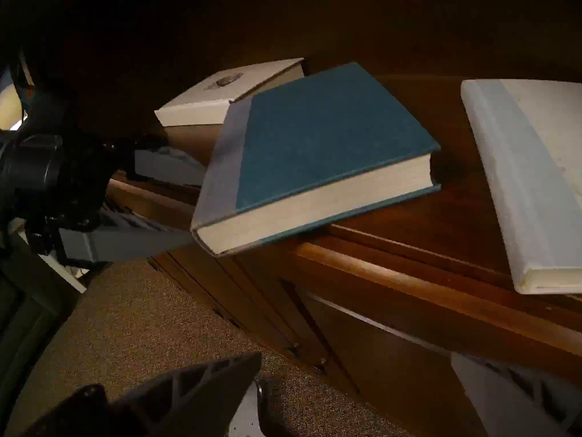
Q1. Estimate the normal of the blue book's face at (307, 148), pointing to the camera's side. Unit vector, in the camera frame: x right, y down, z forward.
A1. [-0.36, -0.73, -0.58]

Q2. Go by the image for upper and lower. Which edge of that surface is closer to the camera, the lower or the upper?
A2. lower

